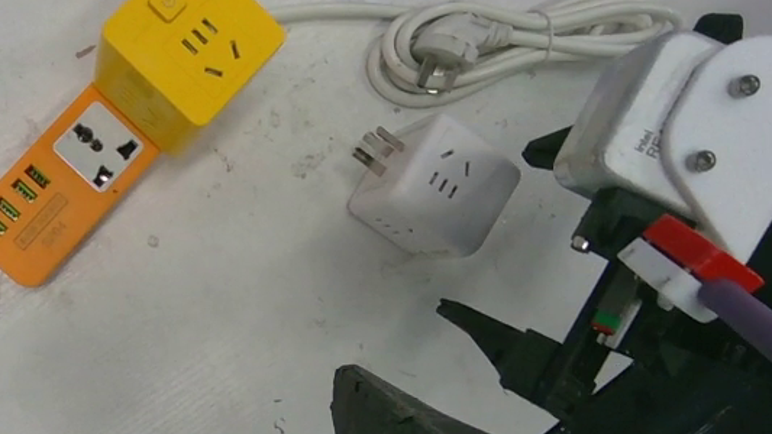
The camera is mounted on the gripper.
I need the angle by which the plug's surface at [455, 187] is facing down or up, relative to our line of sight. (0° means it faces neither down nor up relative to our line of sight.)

Up by 9 degrees

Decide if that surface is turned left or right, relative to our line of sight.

Right

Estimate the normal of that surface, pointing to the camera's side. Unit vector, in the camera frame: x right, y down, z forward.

(0.46, -0.09, -0.88)

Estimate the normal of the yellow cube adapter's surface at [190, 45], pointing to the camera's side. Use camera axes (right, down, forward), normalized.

(0.48, -0.11, -0.87)

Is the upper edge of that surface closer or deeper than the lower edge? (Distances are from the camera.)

Deeper

